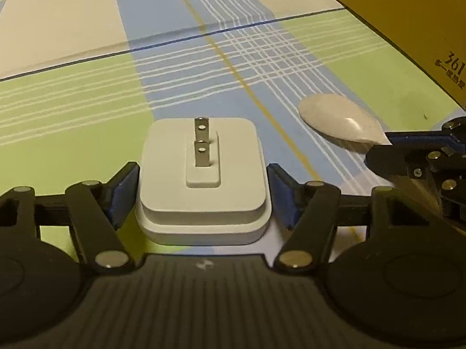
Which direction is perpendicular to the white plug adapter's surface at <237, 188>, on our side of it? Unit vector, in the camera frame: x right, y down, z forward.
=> (0.07, -0.53, -0.84)
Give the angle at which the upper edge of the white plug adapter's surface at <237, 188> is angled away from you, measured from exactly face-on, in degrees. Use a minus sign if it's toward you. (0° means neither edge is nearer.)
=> 30
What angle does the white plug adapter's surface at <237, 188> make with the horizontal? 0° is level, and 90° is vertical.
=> 2°
